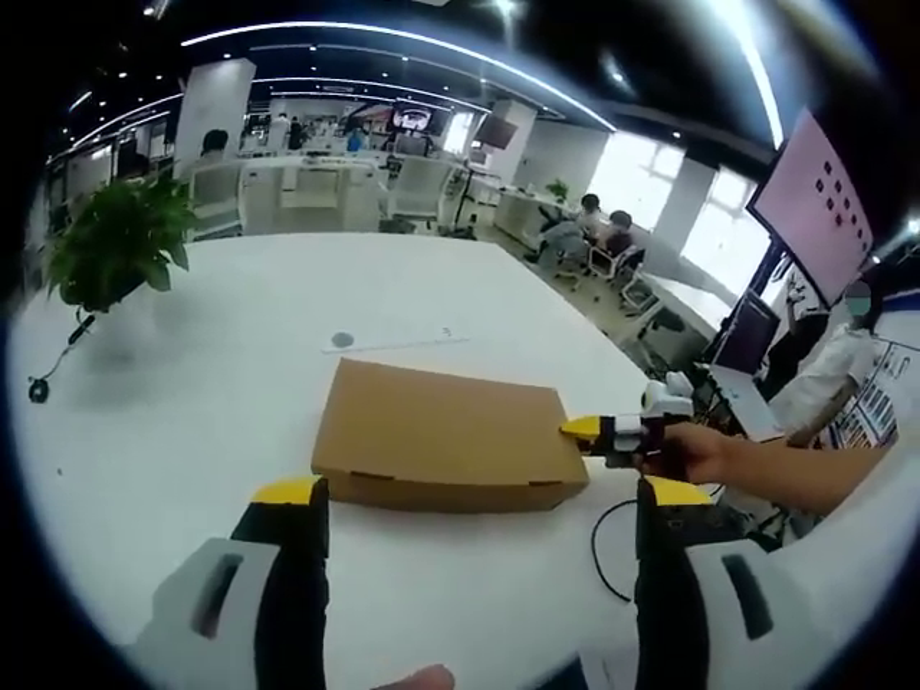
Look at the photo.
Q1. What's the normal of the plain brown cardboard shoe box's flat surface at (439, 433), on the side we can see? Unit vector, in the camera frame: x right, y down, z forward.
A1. (0.24, -0.77, -0.59)

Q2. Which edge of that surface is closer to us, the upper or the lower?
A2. Lower

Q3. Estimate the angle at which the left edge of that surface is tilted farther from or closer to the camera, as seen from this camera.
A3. 13 degrees closer

